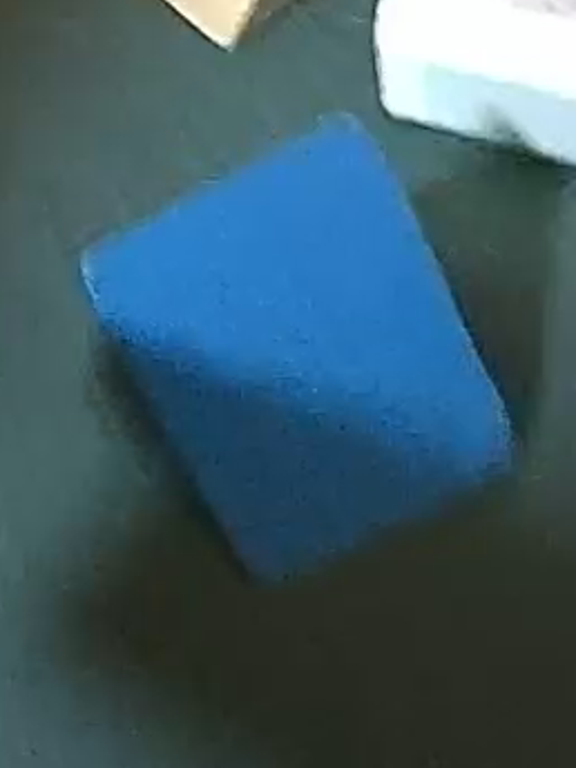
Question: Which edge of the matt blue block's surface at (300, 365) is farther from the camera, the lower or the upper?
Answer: Lower.

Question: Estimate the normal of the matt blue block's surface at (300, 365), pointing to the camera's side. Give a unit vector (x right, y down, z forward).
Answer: x=0.20, y=0.30, z=-0.93

